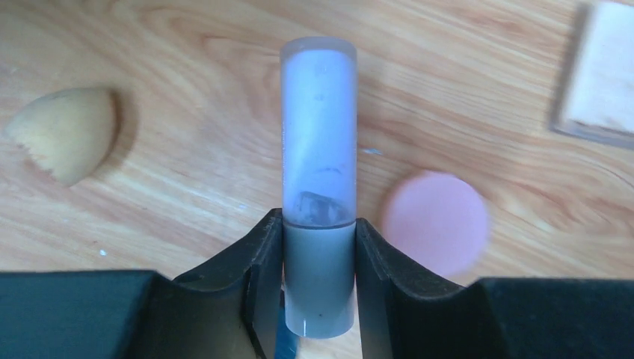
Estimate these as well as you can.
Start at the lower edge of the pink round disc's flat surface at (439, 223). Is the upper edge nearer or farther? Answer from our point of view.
Nearer
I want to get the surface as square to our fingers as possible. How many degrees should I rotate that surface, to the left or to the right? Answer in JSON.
{"turn": "right", "degrees": 3}
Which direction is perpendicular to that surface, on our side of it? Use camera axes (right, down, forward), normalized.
[-0.06, 0.09, -0.99]
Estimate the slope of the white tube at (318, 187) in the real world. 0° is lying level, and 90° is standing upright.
0 degrees
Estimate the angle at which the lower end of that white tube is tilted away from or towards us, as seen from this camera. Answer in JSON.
{"direction": "away", "degrees": 8}
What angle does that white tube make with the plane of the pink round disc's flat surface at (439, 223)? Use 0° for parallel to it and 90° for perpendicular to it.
0 degrees
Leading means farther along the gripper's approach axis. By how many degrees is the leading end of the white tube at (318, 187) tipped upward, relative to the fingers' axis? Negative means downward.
45
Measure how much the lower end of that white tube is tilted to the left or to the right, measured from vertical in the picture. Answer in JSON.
{"direction": "right", "degrees": 1}
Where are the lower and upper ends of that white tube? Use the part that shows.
(319, 338) and (316, 37)
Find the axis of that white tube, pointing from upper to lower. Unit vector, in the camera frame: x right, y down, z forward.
[0.01, 1.00, 0.08]
